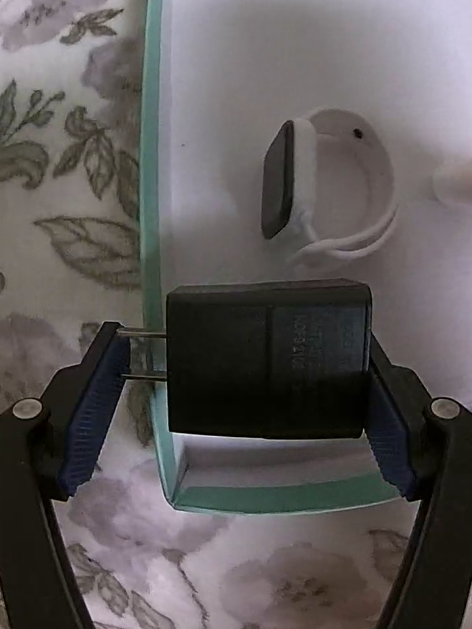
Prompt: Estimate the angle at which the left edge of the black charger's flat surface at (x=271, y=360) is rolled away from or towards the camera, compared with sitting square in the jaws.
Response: Away by 6 degrees

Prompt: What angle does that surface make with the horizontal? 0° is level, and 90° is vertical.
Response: 6 degrees

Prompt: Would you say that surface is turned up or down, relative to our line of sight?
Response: Down

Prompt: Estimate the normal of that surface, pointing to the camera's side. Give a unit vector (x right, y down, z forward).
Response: x=-0.09, y=0.09, z=-0.99

